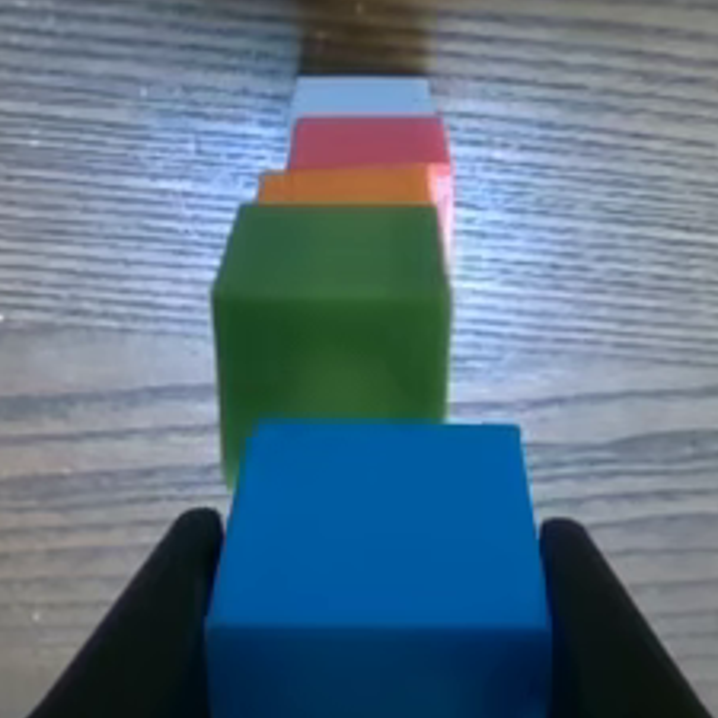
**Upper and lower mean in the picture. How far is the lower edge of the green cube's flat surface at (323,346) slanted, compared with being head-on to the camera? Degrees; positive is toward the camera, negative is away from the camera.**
-24

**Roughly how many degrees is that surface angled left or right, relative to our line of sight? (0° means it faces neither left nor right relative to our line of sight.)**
4 degrees left

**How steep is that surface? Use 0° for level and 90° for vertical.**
4 degrees

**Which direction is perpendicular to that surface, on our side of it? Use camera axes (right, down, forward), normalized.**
x=-0.03, y=0.41, z=-0.91

